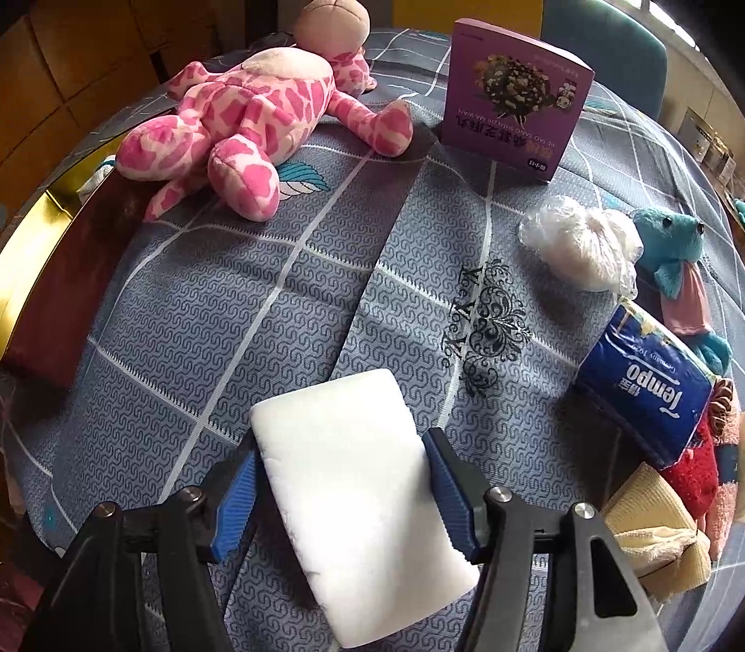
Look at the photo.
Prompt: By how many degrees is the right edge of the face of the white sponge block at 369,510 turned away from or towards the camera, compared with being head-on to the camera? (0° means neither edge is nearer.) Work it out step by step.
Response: Normal (right, down, forward): (0.13, -0.53, -0.84)
Result: 8 degrees away from the camera.

